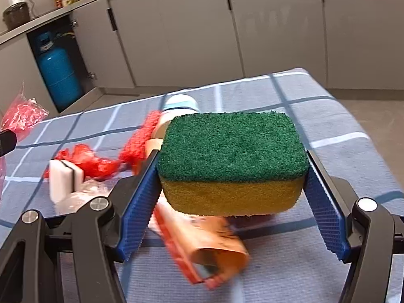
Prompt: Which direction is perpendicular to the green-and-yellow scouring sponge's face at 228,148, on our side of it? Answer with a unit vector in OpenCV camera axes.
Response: [-0.05, -0.76, -0.65]

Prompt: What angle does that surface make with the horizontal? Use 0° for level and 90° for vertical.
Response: 12 degrees

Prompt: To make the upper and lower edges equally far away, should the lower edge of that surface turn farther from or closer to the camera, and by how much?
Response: turn it farther from the camera by 50 degrees

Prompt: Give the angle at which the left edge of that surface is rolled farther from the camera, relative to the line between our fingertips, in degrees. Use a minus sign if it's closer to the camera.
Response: -1

